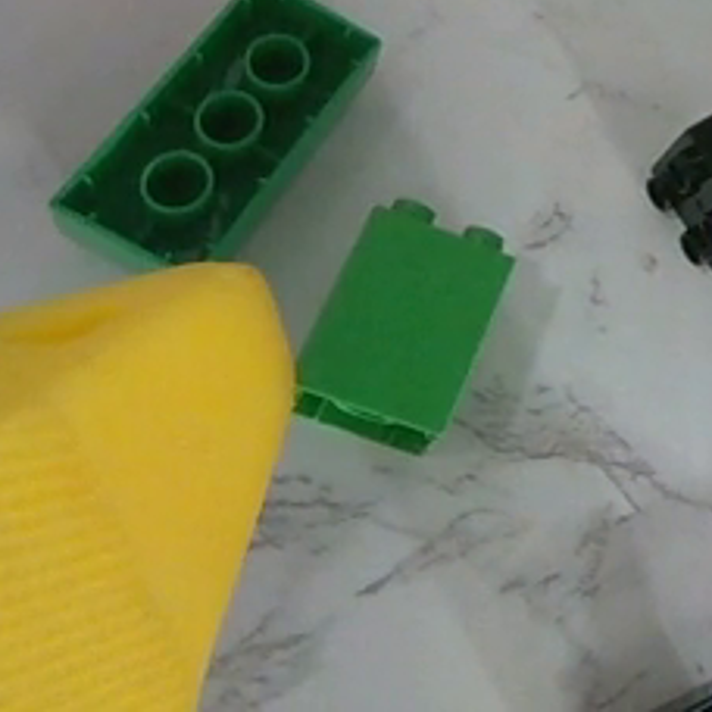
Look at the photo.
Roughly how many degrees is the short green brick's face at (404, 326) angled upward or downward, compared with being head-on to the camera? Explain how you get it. Normal (right, down, forward): x=0.09, y=-0.18, z=-0.98
Result: Up by 11 deg.
